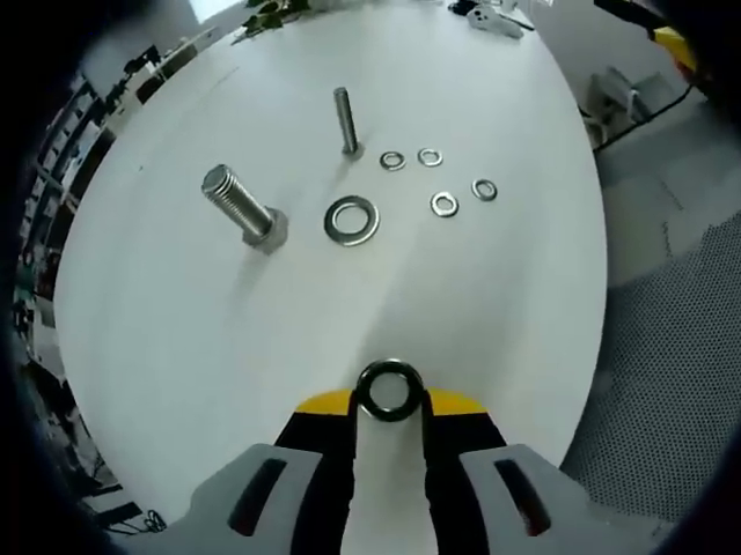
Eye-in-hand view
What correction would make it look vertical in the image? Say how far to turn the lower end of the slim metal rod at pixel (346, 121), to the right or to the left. turn it to the left by 12°
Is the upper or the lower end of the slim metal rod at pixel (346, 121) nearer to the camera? the upper end
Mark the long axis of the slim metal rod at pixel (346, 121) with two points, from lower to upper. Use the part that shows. (353, 154) and (339, 88)
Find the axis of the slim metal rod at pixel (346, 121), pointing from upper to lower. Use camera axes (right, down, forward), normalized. (0.10, 0.28, 0.95)
